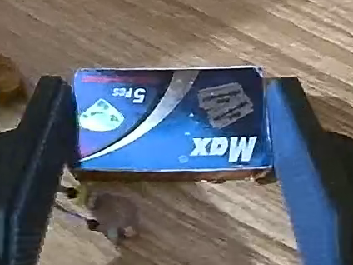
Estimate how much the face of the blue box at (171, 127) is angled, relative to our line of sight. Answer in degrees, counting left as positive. 1
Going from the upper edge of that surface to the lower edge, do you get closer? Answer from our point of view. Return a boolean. True
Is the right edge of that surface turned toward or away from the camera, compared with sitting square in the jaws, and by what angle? 2 deg toward.
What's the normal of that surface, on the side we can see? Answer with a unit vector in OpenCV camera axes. (-0.01, -0.29, -0.96)
